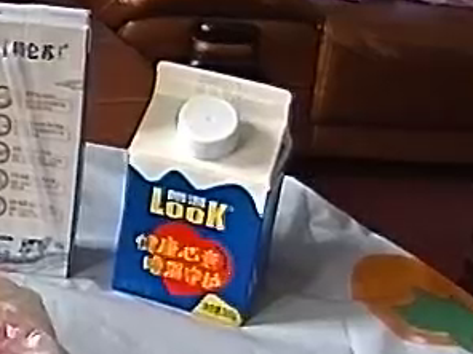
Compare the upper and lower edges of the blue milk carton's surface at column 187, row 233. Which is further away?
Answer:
Lower.
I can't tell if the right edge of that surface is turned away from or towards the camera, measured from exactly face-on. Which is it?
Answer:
Towards.
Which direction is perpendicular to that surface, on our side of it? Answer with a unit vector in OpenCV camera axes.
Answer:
x=-0.20, y=0.31, z=-0.93
